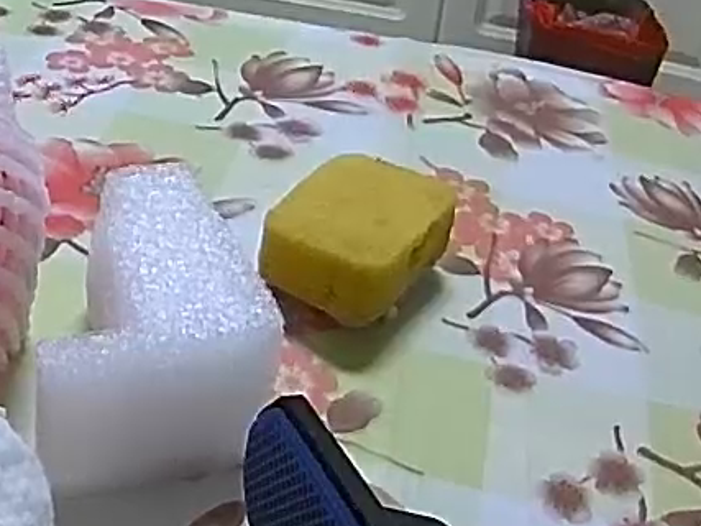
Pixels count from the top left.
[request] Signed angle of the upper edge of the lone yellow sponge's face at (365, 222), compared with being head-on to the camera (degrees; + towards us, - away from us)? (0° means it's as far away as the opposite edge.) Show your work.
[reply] Normal (right, down, forward): [0.14, -0.82, -0.55]
Result: -58
